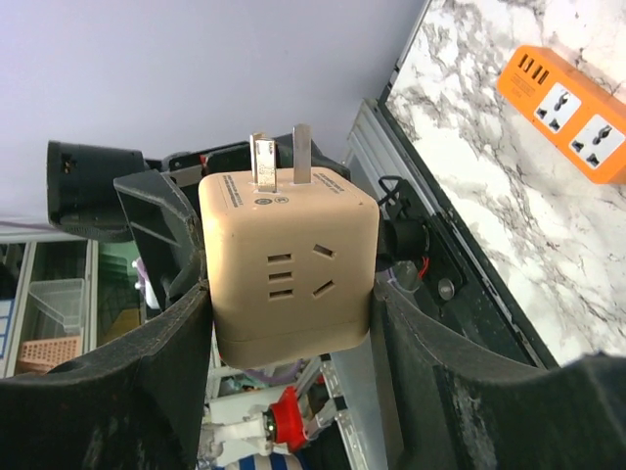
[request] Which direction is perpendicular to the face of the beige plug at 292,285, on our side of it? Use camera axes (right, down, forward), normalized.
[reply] [0.29, 0.38, -0.88]
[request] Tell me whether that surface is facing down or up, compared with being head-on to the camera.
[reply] down
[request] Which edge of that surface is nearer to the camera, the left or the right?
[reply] the left edge
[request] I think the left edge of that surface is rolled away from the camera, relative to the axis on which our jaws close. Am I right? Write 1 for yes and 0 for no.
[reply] 0
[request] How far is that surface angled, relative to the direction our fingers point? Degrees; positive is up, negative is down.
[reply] 25
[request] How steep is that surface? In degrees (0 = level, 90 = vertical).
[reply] 85°
